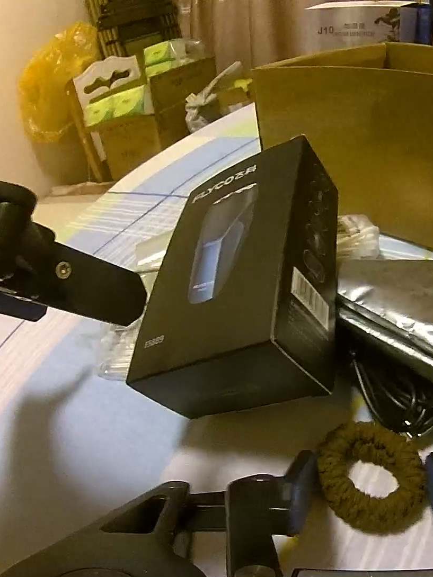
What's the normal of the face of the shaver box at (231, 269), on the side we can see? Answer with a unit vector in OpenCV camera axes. [-0.62, -0.56, -0.55]
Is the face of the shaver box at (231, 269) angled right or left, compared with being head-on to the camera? left
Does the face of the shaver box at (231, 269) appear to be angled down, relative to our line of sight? no
